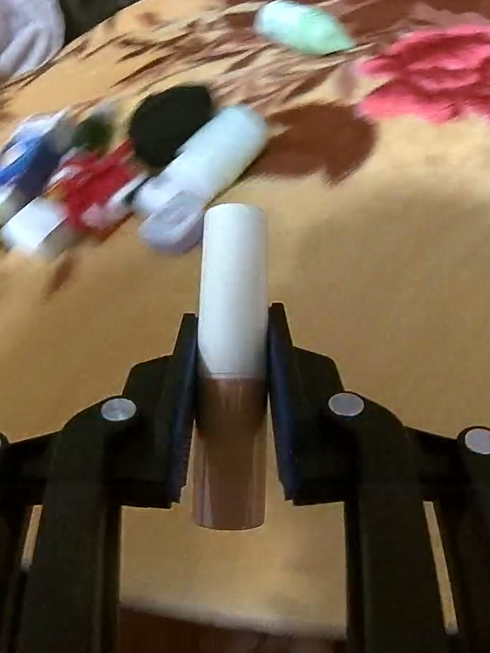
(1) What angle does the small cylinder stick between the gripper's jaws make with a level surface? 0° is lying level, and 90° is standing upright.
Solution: 29°
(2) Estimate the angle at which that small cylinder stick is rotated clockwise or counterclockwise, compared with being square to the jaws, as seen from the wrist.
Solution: clockwise by 2°
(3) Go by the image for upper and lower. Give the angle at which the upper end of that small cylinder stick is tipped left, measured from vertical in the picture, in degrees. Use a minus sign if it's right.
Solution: -2
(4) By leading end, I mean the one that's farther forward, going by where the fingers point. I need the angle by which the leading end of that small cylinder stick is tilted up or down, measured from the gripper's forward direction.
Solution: up by 56°
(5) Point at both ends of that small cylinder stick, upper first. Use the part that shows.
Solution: (236, 203) and (225, 531)
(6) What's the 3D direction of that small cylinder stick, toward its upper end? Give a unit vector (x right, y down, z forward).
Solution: [0.03, -1.00, 0.08]
